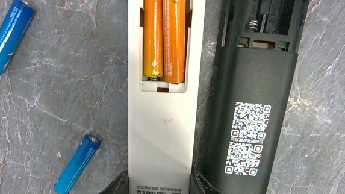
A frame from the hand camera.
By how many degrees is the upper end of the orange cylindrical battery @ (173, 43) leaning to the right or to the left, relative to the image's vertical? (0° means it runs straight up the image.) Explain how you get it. Ends: upper (174, 0); lower (173, 82)
Result: to the right by 1 degree
